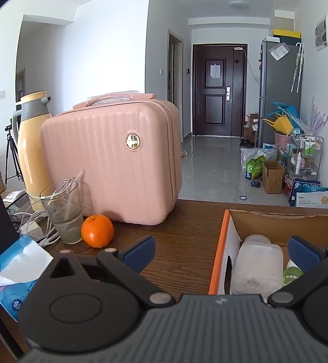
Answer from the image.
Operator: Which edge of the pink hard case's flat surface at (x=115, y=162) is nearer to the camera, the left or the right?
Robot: the right edge
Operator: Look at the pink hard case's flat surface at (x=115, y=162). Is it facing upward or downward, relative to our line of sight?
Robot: down
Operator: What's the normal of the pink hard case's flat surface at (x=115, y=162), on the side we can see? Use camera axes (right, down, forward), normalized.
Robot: x=-0.28, y=0.42, z=-0.86
